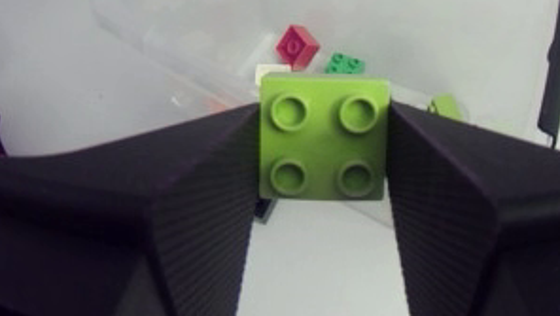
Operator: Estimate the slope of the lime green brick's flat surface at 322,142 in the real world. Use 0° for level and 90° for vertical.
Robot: 42°
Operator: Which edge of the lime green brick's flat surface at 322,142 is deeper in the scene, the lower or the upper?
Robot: the lower edge
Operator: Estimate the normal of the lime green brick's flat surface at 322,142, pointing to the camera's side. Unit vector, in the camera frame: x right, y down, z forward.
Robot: [-0.10, 0.31, -0.95]
